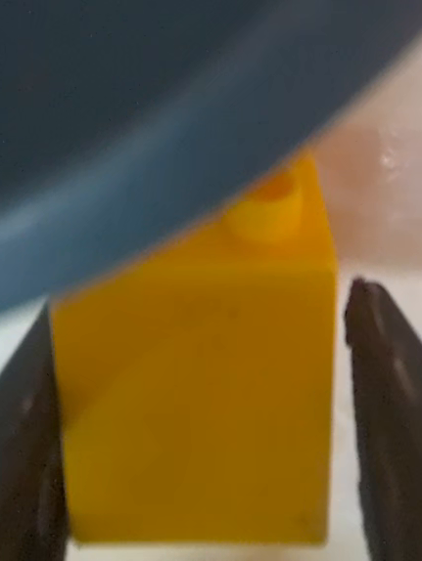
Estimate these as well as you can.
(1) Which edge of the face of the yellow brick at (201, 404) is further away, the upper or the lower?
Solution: the lower edge
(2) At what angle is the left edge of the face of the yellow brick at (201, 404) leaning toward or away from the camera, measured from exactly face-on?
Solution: 2° away from the camera
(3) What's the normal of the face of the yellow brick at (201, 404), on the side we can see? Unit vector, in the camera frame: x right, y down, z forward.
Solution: [-0.01, 0.61, -0.79]
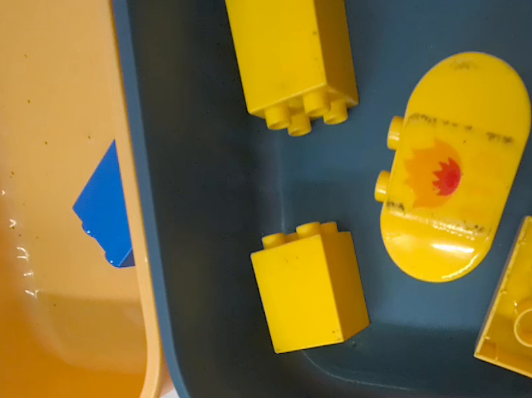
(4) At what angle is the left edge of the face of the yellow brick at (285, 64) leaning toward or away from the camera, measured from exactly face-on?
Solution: 27° away from the camera
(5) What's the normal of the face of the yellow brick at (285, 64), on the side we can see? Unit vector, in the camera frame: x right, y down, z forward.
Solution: [-0.48, 0.00, -0.88]
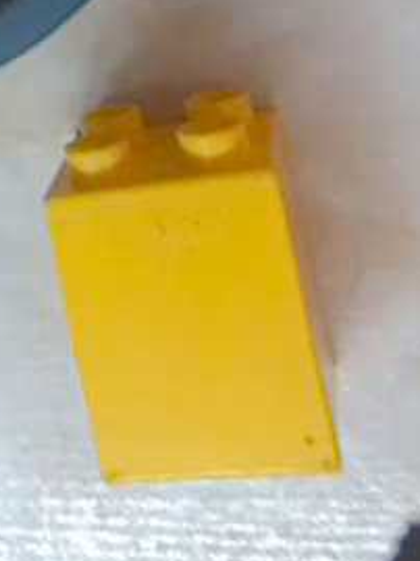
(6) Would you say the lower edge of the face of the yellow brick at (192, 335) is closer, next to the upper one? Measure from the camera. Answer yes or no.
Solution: no
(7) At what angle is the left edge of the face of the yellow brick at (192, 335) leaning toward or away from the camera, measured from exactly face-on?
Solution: 6° away from the camera
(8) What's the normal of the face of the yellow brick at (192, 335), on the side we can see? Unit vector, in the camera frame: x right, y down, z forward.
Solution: [-0.09, 0.34, -0.94]
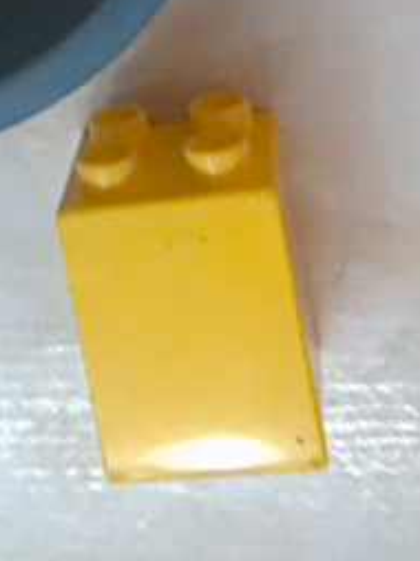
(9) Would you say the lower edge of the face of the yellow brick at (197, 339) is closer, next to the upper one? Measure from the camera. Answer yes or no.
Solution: no
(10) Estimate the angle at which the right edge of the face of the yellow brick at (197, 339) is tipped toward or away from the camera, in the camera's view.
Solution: 5° toward the camera
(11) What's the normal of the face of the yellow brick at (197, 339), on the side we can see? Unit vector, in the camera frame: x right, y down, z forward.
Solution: [-0.07, 0.40, -0.91]
